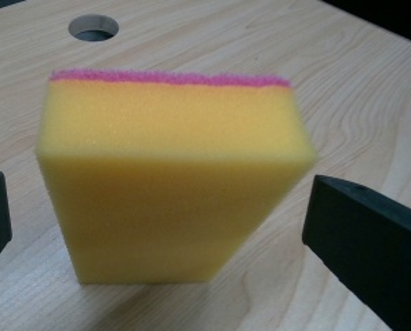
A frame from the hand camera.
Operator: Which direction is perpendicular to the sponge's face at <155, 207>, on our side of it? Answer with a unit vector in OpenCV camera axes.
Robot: [0.17, 0.80, -0.57]
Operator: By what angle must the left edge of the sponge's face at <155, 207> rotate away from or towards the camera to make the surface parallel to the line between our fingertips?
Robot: turn it away from the camera by 1 degree
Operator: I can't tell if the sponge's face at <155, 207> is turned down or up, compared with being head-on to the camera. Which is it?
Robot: down
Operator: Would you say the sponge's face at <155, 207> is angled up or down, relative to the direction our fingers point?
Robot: down
